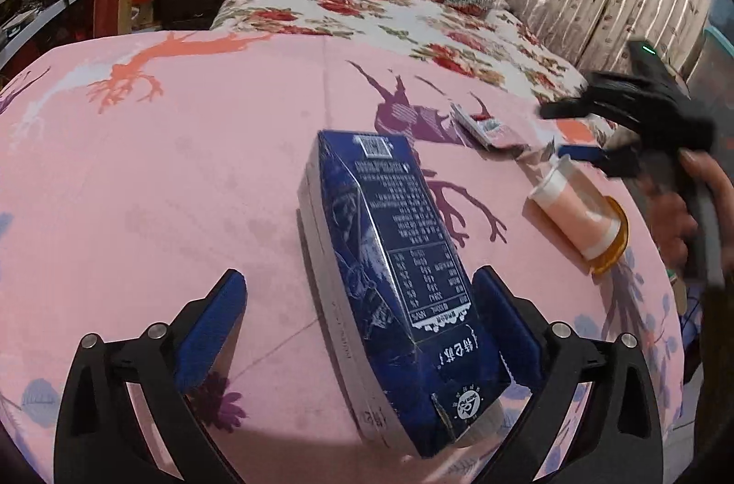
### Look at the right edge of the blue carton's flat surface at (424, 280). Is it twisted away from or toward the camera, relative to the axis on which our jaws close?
Away.

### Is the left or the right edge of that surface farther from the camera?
Right.

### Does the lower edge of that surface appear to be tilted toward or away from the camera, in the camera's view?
Toward.

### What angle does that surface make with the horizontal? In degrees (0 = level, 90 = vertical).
7°.

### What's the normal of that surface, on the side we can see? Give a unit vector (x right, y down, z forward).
[0.34, -0.40, -0.85]

